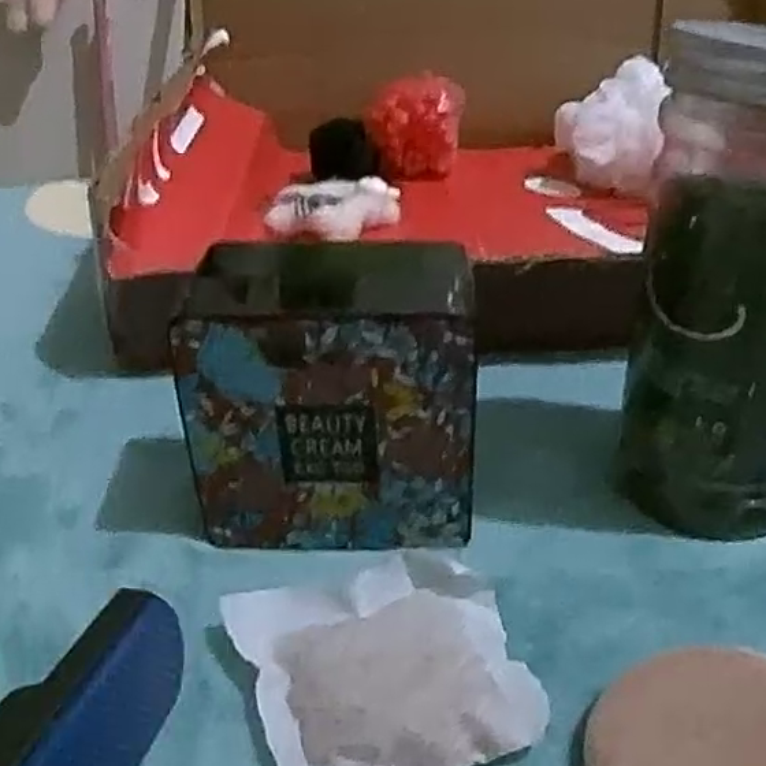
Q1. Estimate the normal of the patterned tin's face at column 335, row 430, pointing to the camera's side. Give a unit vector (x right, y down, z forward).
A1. (-0.02, 0.54, -0.84)

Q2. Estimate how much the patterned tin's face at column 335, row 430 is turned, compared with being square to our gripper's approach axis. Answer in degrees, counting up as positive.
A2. -16

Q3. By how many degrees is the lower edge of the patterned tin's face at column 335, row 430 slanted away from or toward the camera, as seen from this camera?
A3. 36° away from the camera

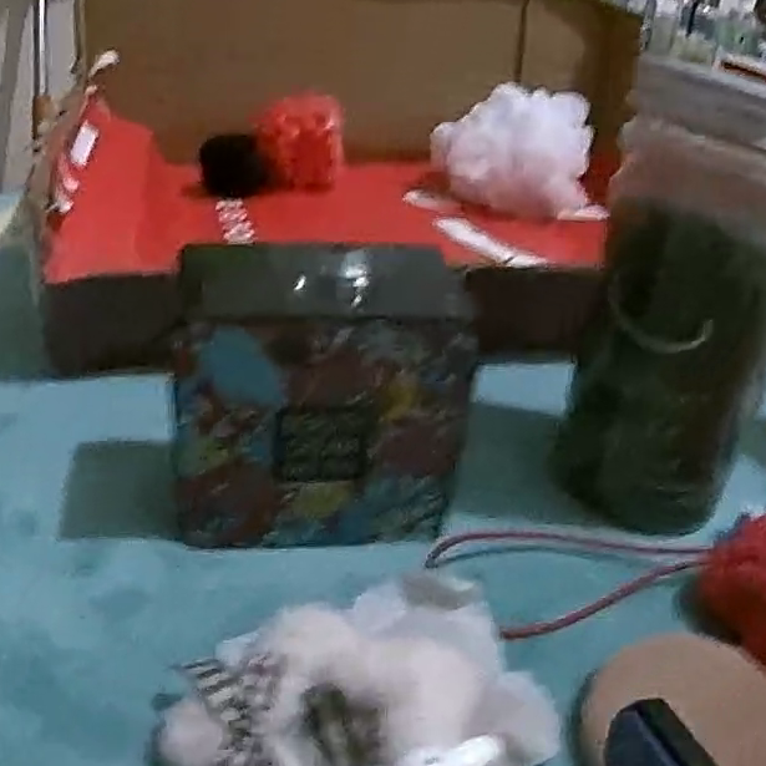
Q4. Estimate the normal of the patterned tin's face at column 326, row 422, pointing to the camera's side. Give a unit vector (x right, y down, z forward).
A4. (0.17, 0.55, -0.82)

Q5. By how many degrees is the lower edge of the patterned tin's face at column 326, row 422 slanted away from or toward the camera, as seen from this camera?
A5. 36° away from the camera

